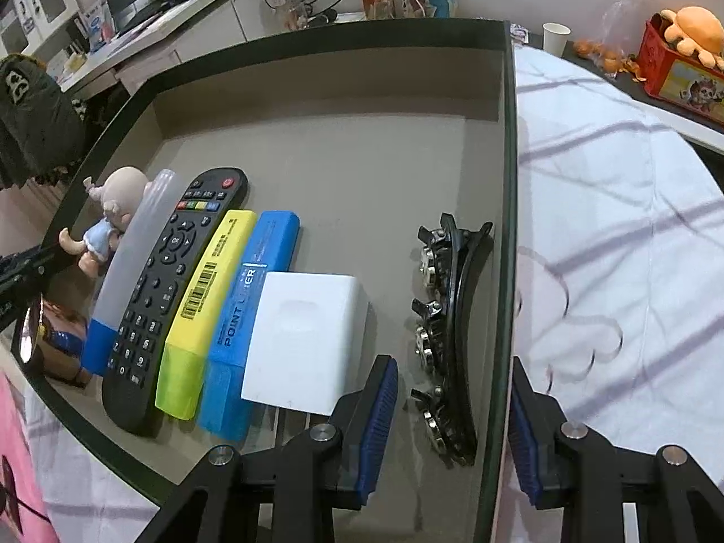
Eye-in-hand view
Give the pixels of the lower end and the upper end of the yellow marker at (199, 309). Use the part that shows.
(170, 415) and (243, 206)
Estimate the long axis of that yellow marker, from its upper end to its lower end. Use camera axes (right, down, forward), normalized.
(-0.23, 0.87, -0.43)
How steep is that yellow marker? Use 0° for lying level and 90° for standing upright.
2 degrees
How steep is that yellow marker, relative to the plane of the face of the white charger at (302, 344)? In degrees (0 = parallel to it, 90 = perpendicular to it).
1 degree
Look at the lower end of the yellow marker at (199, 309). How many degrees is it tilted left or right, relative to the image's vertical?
left by 19 degrees
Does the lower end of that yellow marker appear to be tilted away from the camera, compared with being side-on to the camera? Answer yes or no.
no
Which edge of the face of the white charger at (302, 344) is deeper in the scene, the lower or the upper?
upper
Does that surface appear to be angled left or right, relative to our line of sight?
left
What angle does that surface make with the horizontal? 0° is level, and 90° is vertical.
1 degree
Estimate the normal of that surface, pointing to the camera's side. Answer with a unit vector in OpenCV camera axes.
(-0.22, -0.46, -0.86)
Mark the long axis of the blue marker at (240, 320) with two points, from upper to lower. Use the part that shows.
(281, 208) and (212, 435)
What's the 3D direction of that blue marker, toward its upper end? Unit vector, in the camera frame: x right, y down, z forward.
(0.22, -0.87, 0.44)
